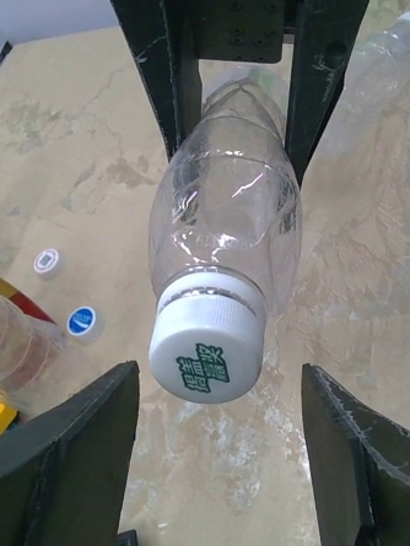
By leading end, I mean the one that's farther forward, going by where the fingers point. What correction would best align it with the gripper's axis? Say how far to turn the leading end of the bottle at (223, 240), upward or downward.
turn it 8° down

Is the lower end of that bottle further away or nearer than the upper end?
nearer

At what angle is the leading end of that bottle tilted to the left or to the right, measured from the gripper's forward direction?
6° right

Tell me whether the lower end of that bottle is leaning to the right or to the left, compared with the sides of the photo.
left

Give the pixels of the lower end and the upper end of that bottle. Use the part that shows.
(198, 402) and (250, 67)

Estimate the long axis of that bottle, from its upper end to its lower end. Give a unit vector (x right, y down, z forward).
[-0.14, 0.79, -0.60]

